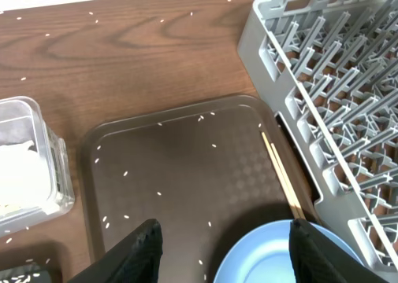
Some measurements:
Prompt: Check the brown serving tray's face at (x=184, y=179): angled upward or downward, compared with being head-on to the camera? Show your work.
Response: Normal (right, down, forward): (0.05, -0.37, -0.93)
Result: up

